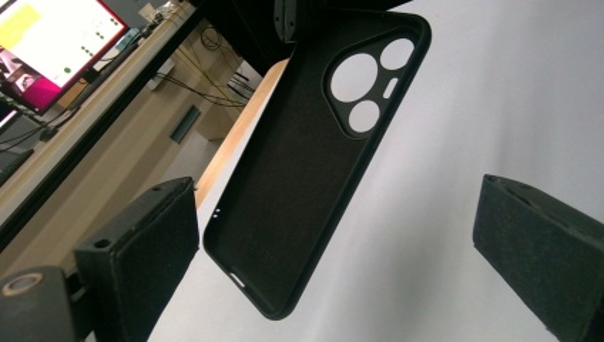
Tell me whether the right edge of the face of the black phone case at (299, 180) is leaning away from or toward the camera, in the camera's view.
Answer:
toward the camera
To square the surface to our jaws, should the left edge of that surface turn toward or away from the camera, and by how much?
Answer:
turn it toward the camera by 34°
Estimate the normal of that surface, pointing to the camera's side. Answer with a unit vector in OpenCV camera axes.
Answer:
(-0.56, -0.26, -0.78)
